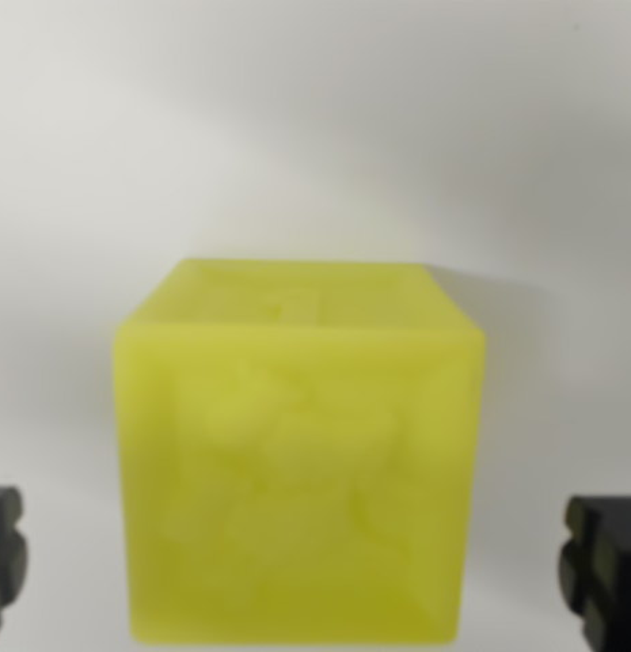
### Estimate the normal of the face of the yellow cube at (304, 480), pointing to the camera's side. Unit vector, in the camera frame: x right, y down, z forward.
[0.00, 0.21, -0.98]

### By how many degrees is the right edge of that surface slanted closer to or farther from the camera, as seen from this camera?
1° closer to the camera

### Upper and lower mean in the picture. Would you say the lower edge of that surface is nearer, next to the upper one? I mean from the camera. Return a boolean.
false

